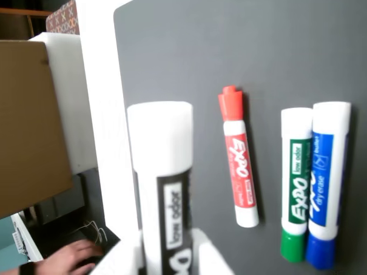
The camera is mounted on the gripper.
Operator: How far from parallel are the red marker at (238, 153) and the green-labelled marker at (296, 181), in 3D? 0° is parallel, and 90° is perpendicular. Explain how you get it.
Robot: Ends: upper (228, 86); lower (248, 227)
Axis, lower to upper (right, down, forward): x=-0.16, y=-0.98, z=-0.10
Other ends: upper (299, 107); lower (291, 262)
Other axis, lower to upper: x=-0.04, y=-0.98, z=-0.18
Result: 8 deg
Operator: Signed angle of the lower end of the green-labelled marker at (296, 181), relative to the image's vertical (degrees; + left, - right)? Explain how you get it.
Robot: Ends: lower (291, 262); upper (299, 107)
Result: 3
